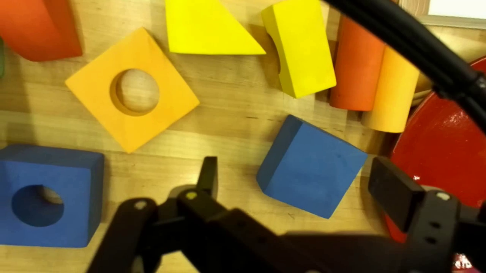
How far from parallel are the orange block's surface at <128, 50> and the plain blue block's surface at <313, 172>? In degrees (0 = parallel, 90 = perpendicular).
4 degrees.
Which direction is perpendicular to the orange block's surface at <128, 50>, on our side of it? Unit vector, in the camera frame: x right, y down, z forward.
x=0.21, y=0.23, z=-0.95
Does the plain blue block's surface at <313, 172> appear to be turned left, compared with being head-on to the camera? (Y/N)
N
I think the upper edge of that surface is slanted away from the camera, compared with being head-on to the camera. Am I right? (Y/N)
N
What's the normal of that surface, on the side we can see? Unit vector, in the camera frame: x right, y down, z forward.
x=0.15, y=0.29, z=-0.94
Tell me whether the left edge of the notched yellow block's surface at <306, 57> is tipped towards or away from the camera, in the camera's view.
Towards.
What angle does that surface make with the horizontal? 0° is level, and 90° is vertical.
2 degrees.
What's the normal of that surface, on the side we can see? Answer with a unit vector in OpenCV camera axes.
x=0.14, y=0.27, z=-0.95
